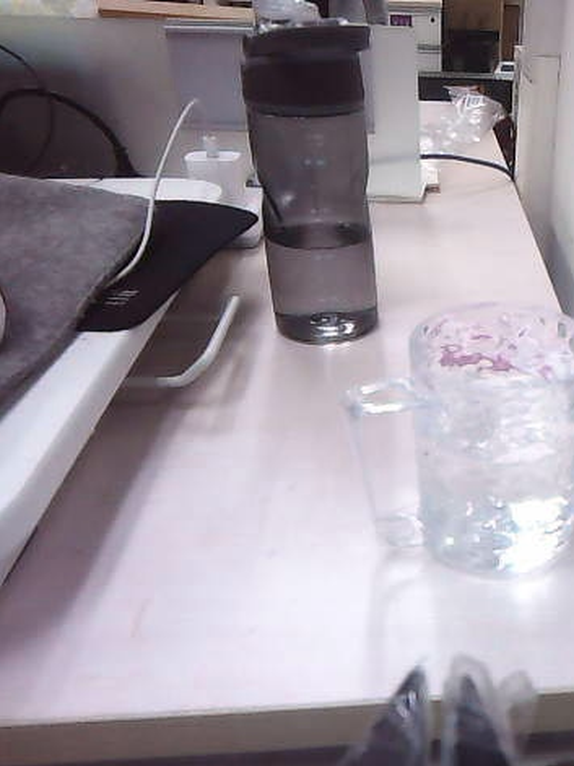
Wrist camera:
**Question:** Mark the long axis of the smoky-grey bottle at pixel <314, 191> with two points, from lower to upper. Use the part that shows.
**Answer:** <334, 342> and <291, 21>

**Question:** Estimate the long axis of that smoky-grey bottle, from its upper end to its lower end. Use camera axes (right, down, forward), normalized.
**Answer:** (0.14, 0.85, 0.51)

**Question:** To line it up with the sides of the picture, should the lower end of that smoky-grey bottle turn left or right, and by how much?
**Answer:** Turn it 8 degrees left

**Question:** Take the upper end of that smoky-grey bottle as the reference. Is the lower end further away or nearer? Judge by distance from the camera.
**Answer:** Further away

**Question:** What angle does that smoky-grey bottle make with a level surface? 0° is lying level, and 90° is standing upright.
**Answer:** 88 degrees

